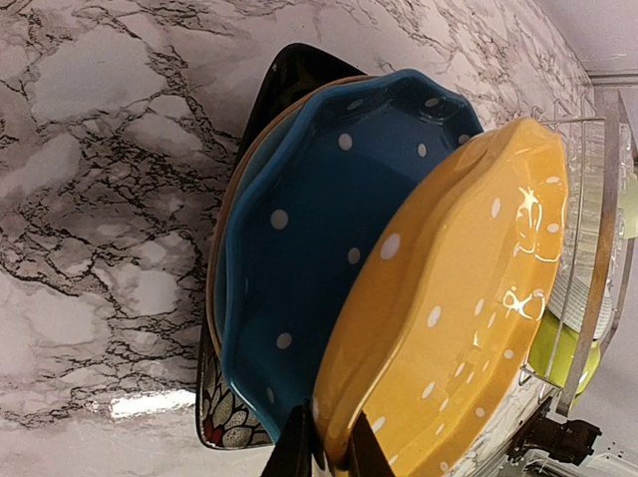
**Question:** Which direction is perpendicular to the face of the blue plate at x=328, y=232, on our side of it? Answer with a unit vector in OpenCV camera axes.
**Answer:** (0.57, 0.13, -0.81)

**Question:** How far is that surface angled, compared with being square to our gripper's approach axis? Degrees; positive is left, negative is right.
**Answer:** -37

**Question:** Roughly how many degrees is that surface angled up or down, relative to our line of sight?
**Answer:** down by 8 degrees

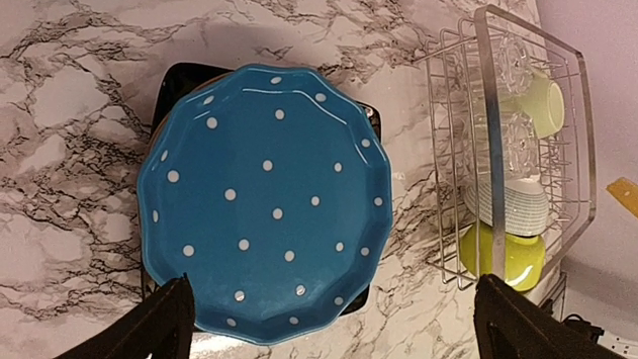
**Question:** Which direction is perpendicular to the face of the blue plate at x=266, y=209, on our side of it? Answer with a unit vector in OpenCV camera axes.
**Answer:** (0.54, 0.03, -0.84)

